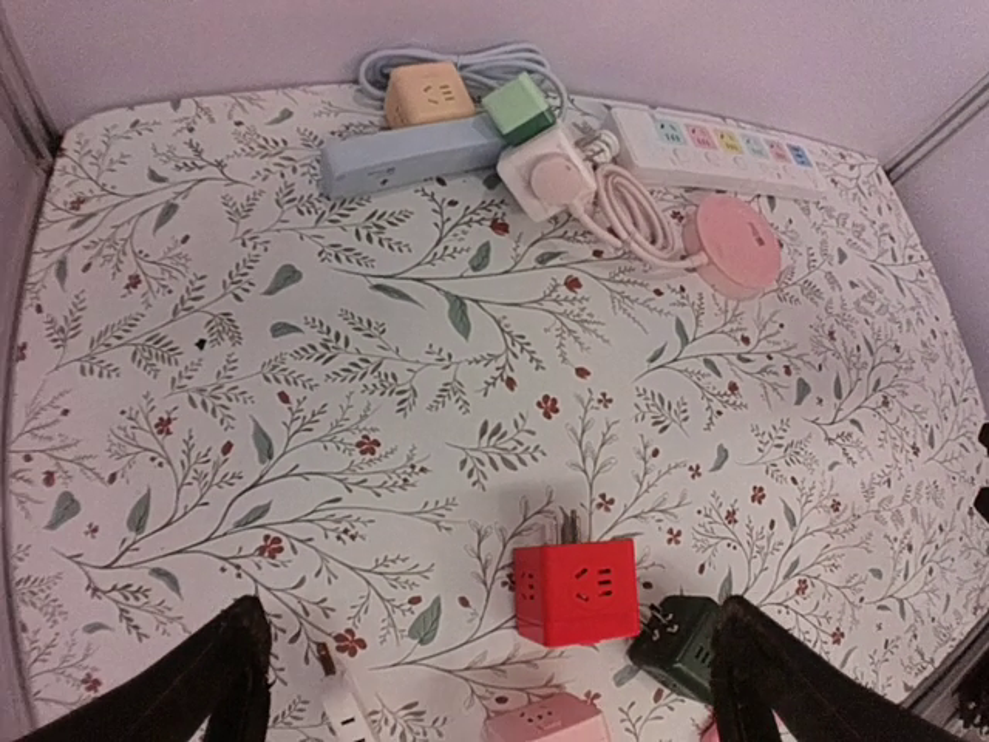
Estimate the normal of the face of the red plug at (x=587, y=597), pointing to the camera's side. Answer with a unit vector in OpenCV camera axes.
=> (0.25, -0.35, -0.90)
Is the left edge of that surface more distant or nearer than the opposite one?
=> Nearer.
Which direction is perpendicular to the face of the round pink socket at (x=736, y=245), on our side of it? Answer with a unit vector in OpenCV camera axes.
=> (0.22, -0.29, -0.93)
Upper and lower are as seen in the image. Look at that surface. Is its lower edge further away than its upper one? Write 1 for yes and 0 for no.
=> 0
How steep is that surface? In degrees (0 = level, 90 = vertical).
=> 3 deg.
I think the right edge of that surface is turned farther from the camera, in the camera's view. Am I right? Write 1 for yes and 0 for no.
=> 1
